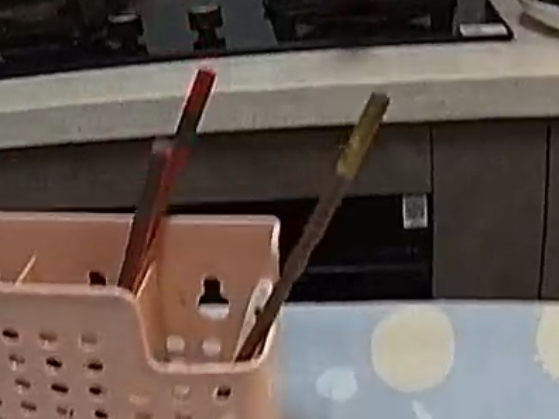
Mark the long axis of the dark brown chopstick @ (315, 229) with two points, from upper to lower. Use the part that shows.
(384, 93) and (240, 364)
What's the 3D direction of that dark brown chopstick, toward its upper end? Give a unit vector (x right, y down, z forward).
x=0.45, y=-0.86, z=-0.26
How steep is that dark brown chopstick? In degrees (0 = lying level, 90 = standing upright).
58°
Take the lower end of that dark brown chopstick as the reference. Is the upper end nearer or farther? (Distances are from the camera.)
Nearer
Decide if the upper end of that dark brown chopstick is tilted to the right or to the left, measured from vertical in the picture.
To the right
